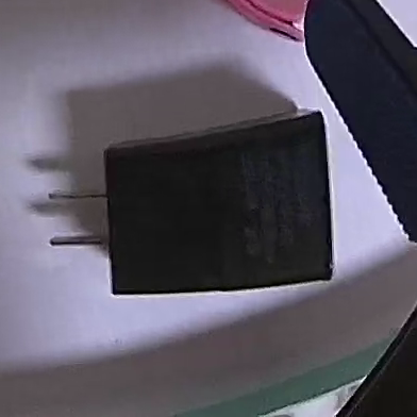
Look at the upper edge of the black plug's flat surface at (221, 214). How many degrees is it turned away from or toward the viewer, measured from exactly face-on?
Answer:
7 degrees toward the viewer
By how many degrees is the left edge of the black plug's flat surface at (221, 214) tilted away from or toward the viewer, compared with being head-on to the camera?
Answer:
3 degrees toward the viewer
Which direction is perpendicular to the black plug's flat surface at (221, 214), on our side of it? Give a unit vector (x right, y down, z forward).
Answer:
[0.03, 0.11, -0.99]
